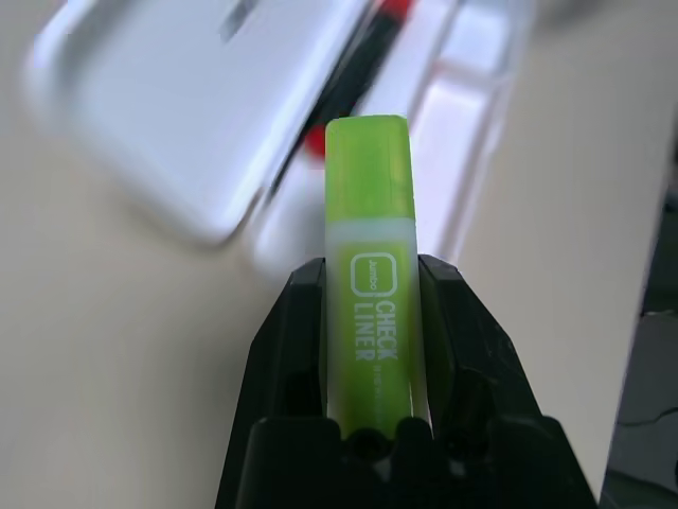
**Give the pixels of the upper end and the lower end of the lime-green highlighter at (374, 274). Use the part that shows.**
(365, 116) and (382, 437)

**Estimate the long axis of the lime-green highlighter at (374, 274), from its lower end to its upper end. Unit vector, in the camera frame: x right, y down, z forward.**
x=-0.03, y=-0.95, z=0.32

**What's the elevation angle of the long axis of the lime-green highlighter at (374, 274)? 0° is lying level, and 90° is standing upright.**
1 degree

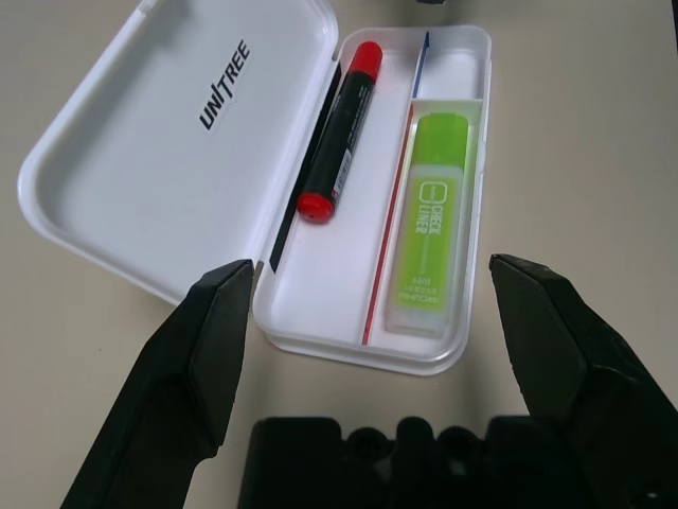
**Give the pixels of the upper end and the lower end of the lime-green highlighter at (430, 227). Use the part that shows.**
(444, 113) and (416, 336)

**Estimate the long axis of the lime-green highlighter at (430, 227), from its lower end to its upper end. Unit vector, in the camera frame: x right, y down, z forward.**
x=0.21, y=-0.86, z=0.46

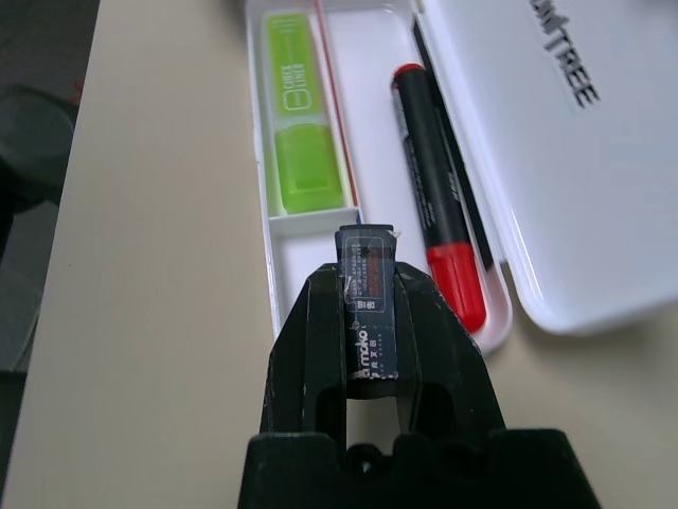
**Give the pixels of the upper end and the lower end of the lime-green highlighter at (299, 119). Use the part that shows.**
(285, 14) and (312, 211)

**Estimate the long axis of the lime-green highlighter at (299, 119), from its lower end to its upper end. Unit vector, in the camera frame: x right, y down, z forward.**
x=-0.15, y=-0.93, z=0.35

